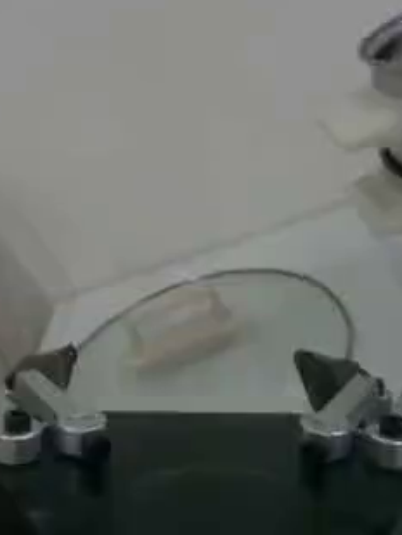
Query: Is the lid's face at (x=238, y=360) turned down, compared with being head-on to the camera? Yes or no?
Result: no
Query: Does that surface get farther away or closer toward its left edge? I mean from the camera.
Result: farther away
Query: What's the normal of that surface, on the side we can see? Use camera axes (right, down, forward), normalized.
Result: x=-0.34, y=-0.82, z=-0.46
